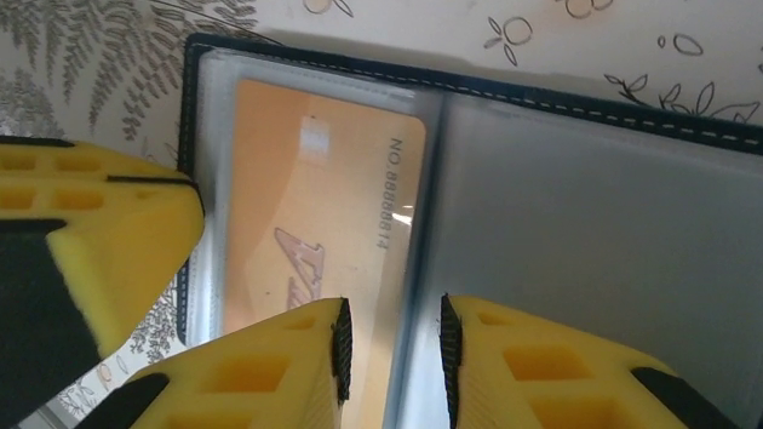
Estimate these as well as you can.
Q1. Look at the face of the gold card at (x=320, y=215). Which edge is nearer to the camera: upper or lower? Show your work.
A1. Normal (right, down, forward): [-0.49, 0.23, -0.84]
Result: The upper edge.

